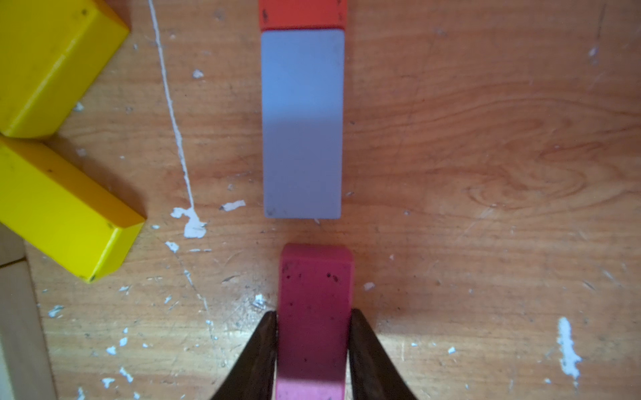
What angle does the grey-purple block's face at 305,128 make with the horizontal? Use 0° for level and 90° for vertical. 1°
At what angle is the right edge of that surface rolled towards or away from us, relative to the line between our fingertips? 2° towards
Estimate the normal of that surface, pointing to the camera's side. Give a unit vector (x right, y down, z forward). x=-0.02, y=0.14, z=-0.99
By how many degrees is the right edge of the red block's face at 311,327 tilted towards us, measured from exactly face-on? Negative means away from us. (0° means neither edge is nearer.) 3
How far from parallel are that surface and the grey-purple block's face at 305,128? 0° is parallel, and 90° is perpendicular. 3°
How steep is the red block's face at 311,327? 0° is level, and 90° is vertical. 4°
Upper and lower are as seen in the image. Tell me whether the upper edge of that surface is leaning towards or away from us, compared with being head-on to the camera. Towards
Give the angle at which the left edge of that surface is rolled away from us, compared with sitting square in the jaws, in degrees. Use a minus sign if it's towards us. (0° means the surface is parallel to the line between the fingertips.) 2
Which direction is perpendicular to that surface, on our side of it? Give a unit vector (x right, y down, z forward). x=-0.01, y=0.09, z=-1.00
